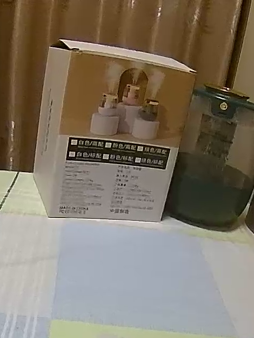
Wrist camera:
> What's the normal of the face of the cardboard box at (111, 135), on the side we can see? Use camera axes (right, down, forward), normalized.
x=0.30, y=0.32, z=-0.90
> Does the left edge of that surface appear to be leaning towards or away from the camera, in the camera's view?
towards
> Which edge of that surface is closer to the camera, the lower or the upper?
upper
